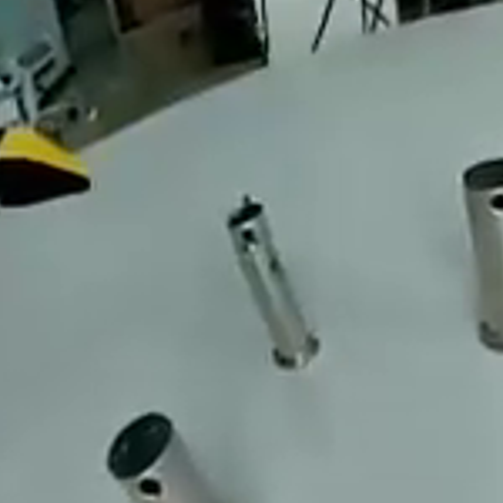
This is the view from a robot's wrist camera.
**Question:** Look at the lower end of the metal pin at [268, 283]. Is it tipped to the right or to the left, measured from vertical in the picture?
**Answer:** right

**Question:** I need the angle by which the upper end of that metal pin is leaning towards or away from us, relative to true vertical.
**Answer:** 1° towards

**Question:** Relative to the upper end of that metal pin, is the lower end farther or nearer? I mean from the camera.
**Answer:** farther

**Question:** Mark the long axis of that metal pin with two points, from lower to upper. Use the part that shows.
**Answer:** [303, 365] and [236, 200]

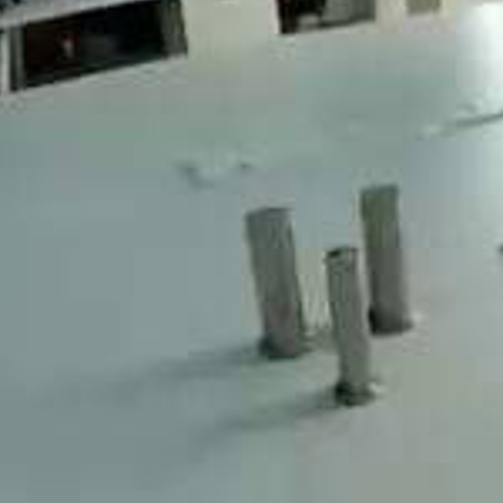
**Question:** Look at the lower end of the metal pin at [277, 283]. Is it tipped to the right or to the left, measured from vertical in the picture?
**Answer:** right

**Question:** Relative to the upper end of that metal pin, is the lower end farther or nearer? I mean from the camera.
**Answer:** farther

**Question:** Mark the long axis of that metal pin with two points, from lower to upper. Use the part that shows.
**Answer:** [287, 358] and [266, 208]

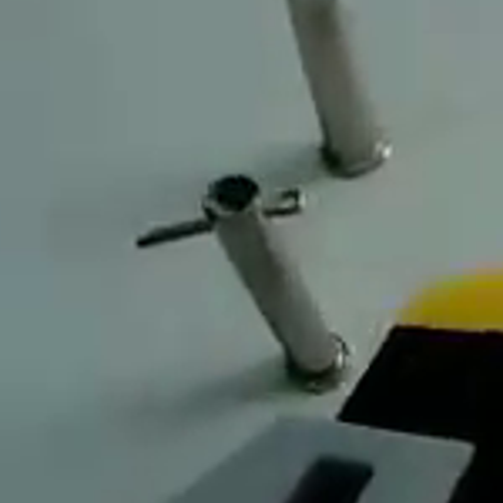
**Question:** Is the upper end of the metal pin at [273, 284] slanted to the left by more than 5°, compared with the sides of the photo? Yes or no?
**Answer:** yes

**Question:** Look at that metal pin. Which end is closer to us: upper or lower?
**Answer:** upper

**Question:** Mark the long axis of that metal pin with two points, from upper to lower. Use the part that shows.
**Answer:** [218, 179] and [335, 384]

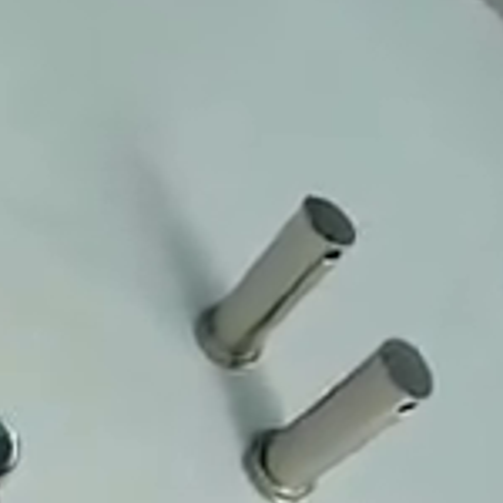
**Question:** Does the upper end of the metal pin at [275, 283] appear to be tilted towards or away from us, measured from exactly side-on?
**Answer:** towards

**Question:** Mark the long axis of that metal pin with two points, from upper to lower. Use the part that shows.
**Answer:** [340, 209] and [209, 356]

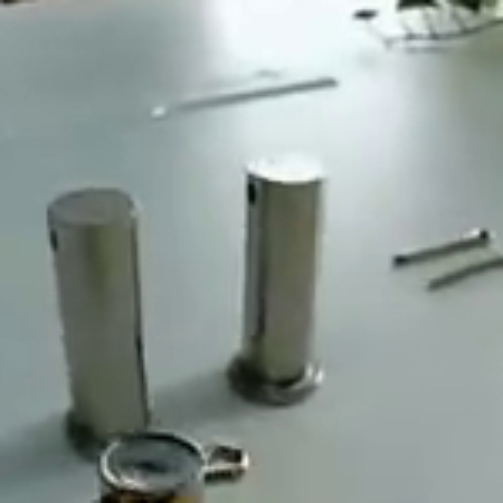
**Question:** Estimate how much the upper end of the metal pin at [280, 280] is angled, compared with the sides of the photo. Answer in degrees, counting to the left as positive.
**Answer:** -5

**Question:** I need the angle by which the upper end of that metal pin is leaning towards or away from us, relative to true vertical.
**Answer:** 2° away

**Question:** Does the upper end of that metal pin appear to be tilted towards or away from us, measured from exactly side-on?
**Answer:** towards

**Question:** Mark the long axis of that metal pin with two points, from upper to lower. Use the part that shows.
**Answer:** [289, 157] and [269, 404]

